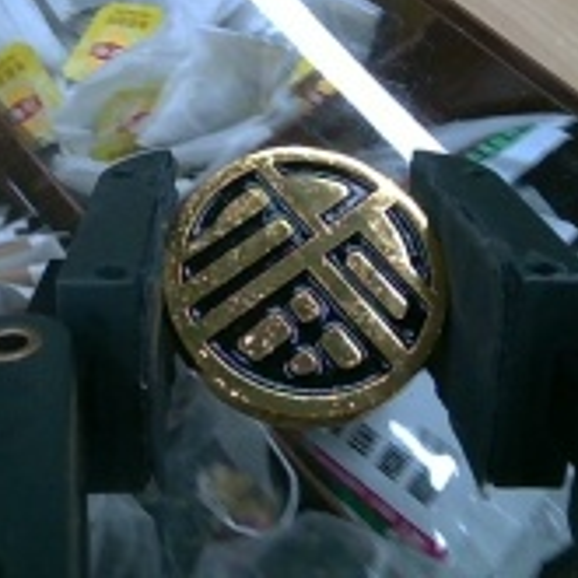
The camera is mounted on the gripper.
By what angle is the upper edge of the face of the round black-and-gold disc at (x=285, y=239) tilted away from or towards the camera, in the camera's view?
away from the camera by 22 deg
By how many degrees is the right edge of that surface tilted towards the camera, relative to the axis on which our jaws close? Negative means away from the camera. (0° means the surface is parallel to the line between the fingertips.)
2
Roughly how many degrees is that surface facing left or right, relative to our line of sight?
right by 2 deg
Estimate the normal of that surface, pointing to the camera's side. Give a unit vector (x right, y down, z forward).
[0.04, -0.31, -0.95]
